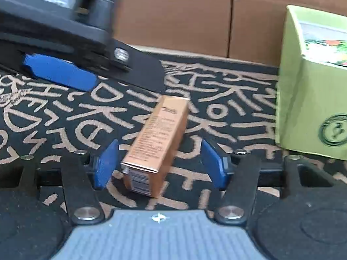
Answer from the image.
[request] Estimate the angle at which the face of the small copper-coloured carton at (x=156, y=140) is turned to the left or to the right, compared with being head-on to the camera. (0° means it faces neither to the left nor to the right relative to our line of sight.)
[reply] 0 deg
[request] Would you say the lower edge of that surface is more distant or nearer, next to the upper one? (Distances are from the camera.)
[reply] nearer
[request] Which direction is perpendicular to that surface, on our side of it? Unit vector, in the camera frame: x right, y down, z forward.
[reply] (0.05, -0.71, -0.71)
